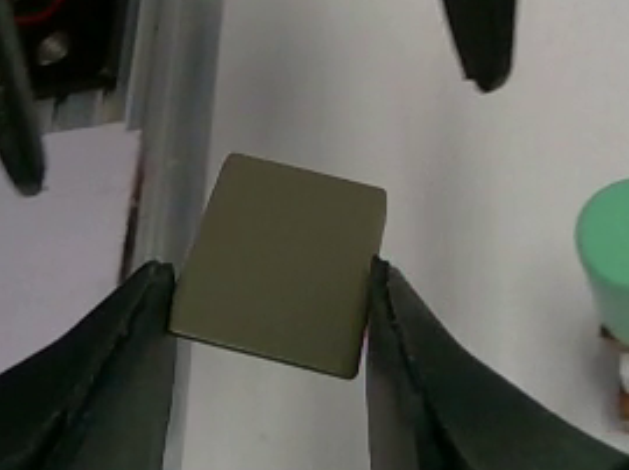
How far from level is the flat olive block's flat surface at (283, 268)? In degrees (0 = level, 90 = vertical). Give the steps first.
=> Normal (right, down, forward): [0.13, -0.62, -0.78]
Up: [-0.35, -0.36, -0.86]
Result: 32°
